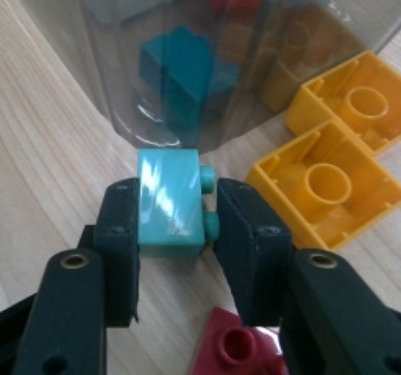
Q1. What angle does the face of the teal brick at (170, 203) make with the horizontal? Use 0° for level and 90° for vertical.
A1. 5°.

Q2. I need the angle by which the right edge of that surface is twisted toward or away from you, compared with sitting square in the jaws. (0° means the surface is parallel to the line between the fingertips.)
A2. Toward me by 5°.

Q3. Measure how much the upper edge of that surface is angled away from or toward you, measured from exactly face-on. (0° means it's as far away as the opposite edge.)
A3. Away from me by 25°.

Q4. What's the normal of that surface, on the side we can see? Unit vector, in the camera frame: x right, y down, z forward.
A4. x=0.06, y=-0.47, z=-0.88

